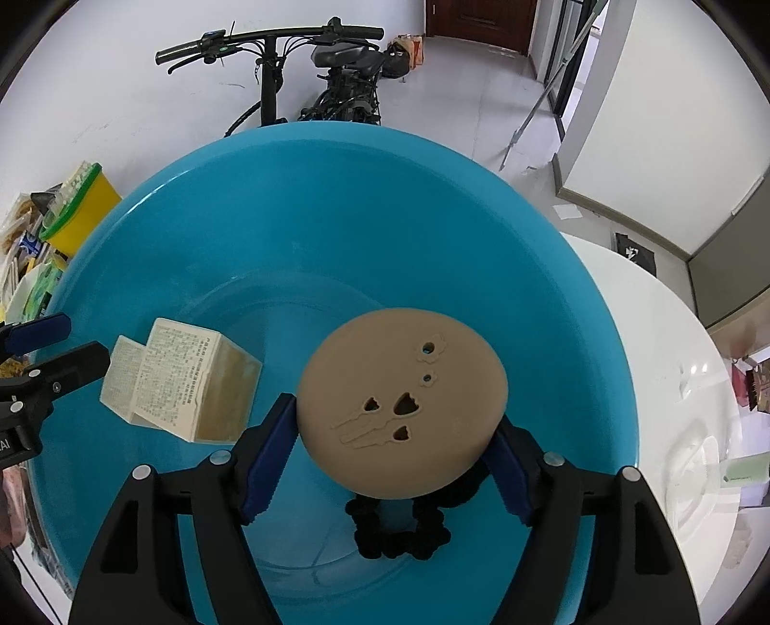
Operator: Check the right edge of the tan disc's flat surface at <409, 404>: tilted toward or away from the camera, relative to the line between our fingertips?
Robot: Toward
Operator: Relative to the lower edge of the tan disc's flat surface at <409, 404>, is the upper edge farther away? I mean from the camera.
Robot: Yes
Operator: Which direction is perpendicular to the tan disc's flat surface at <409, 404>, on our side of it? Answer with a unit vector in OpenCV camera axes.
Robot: (-0.20, -0.54, -0.82)
